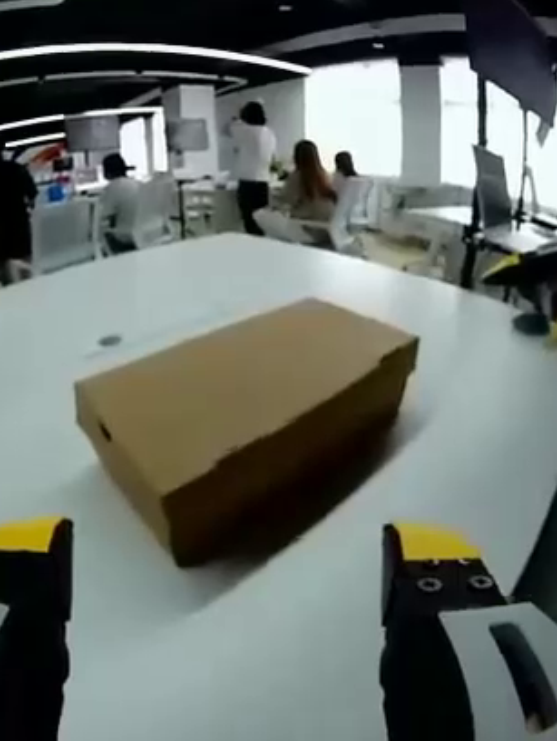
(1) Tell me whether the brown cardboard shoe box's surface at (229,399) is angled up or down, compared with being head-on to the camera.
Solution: Up.
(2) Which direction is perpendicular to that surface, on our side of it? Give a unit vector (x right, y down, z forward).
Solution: [0.02, -0.85, -0.53]
